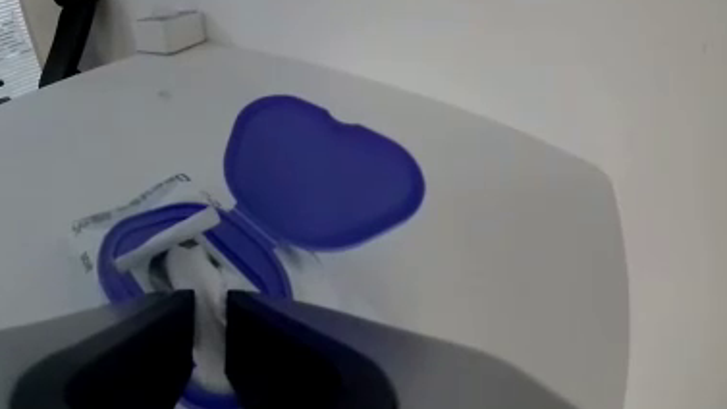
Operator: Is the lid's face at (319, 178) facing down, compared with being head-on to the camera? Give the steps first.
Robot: Normal (right, down, forward): (0.08, -0.29, -0.95)
Result: No
